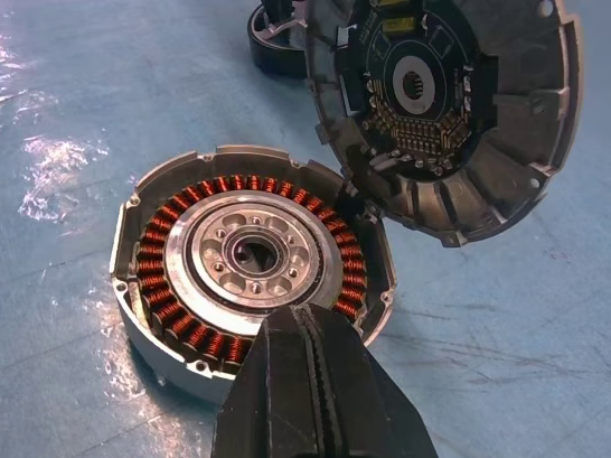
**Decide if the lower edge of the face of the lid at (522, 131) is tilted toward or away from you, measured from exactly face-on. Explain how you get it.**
Normal (right, down, forward): (-0.88, 0.35, -0.31)
Result: Away from me

